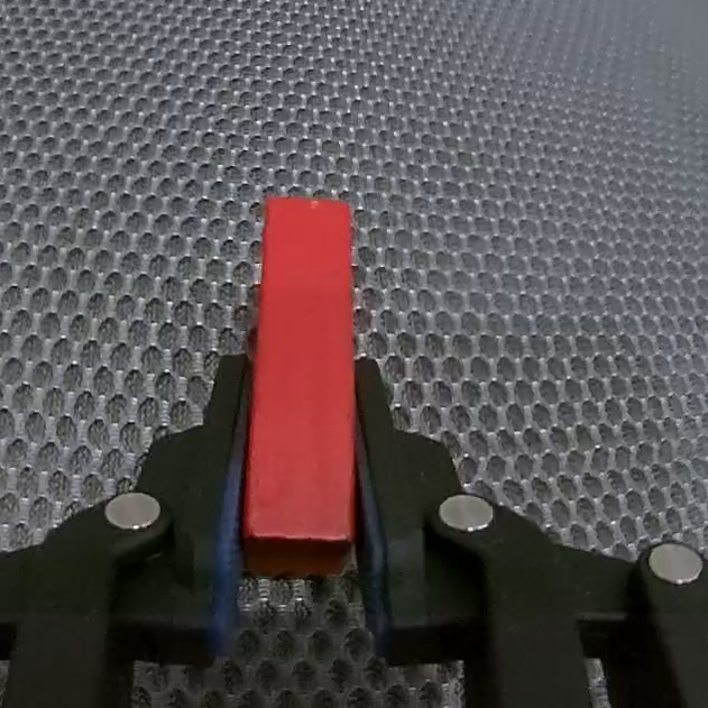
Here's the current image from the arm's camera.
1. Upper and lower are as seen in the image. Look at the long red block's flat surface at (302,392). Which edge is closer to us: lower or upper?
the lower edge
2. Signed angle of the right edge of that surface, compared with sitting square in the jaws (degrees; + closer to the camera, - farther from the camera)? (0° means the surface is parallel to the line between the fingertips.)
-3
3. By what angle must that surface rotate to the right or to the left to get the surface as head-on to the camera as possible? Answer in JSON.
{"turn": "left", "degrees": 5}
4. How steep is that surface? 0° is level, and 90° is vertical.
6°
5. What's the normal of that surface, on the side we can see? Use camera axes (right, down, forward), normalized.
(0.13, -0.51, -0.85)
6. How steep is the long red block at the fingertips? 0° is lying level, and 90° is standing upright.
4°
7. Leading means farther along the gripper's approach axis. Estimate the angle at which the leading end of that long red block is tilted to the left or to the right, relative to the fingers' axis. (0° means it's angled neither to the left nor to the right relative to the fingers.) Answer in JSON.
{"direction": "right", "degrees": 3}
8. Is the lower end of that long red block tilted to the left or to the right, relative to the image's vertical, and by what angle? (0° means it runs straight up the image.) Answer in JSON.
{"direction": "left", "degrees": 3}
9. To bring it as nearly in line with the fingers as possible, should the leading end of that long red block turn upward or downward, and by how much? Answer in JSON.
{"turn": "down", "degrees": 31}
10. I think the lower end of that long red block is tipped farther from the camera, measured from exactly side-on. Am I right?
no
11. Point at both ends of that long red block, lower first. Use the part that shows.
(294,575) and (311,199)
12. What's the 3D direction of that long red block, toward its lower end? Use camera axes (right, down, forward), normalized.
(0.01, 0.85, -0.52)
